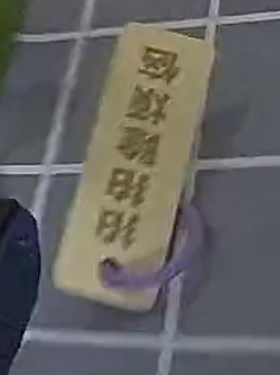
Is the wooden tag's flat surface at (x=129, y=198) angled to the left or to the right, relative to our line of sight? to the left
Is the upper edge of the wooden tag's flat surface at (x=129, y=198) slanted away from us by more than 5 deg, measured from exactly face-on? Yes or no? yes
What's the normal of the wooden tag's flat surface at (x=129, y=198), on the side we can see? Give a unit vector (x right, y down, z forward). (-0.15, -0.24, -0.96)
